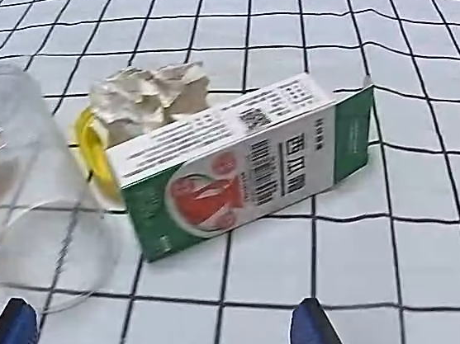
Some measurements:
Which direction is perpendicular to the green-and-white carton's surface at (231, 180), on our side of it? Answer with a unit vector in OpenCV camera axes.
(0.43, 0.57, -0.70)
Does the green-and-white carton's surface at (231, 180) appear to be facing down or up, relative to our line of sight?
Down.
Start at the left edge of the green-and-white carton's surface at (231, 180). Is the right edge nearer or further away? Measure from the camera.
Further away.
